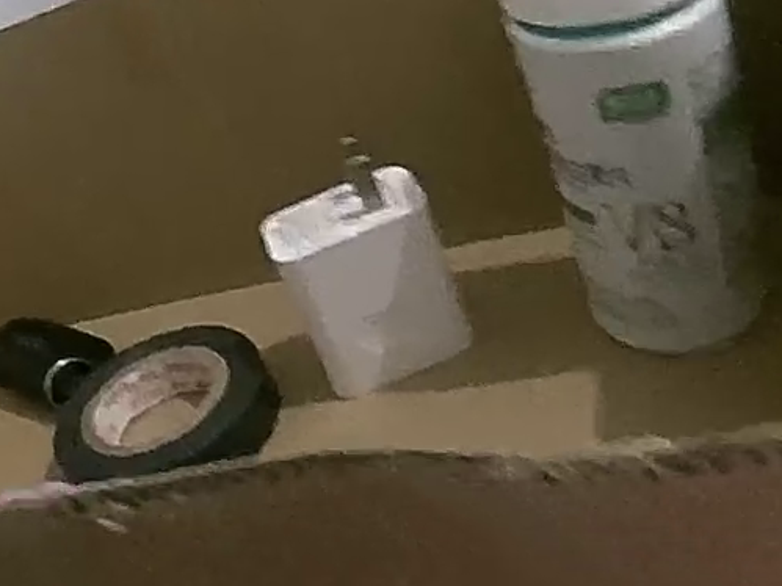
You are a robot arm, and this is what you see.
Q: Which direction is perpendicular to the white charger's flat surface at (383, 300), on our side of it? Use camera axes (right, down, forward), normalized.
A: x=0.24, y=0.44, z=-0.86
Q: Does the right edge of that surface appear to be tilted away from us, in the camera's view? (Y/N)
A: Y
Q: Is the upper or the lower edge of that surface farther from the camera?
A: The lower edge.
